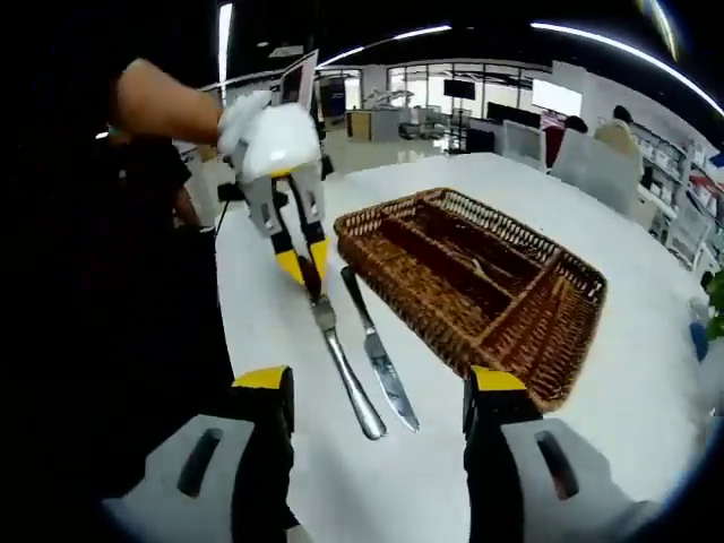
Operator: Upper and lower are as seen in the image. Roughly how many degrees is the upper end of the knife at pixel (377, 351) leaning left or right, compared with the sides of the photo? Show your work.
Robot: Ends: upper (346, 267); lower (411, 433)
Result: left by 21°
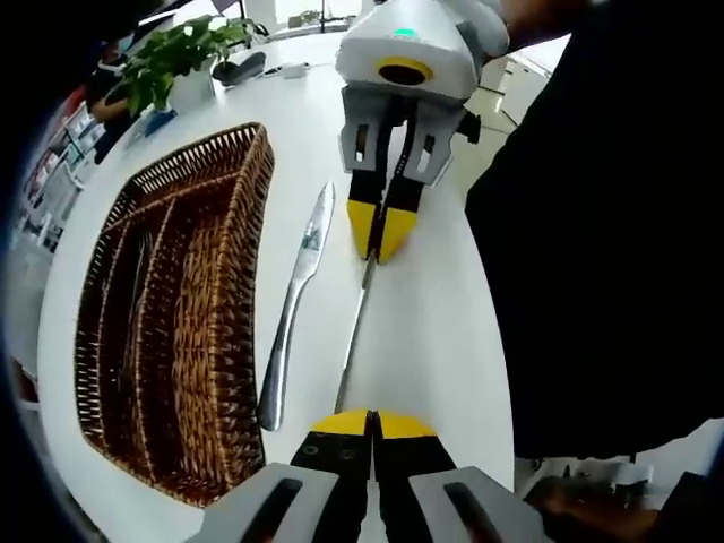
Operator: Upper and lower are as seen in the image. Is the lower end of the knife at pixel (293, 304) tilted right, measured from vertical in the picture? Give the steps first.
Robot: Ends: lower (266, 429); upper (335, 182)
Result: no
